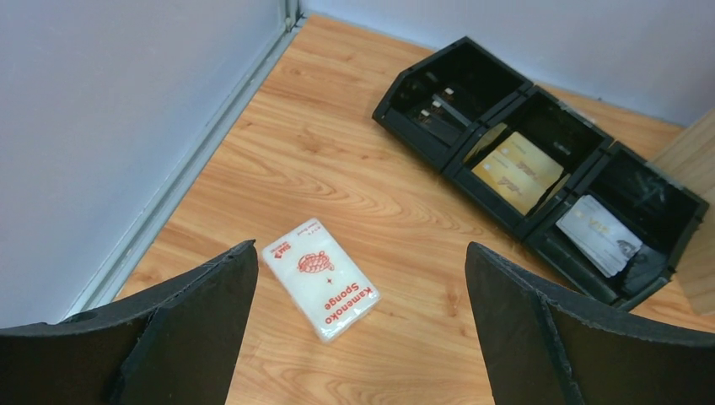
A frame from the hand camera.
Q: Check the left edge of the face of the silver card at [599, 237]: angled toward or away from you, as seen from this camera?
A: Toward
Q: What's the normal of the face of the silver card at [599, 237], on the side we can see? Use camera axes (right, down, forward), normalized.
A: (0.09, -0.51, -0.86)
